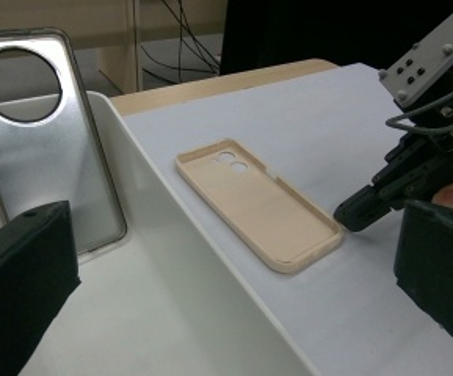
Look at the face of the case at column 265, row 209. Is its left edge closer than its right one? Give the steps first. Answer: Normal (right, down, forward): [0.12, -0.77, -0.63]
Result: yes
